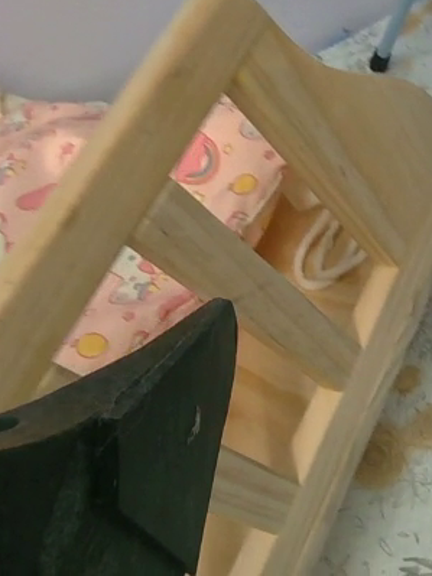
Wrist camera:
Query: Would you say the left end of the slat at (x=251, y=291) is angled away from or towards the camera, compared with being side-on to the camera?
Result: towards
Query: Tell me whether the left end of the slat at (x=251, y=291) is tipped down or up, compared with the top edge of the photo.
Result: up
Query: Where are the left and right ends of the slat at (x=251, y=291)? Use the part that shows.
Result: (x=148, y=206) and (x=351, y=374)
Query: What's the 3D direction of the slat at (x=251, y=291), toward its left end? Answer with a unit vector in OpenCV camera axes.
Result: x=-0.60, y=-0.48, z=-0.65
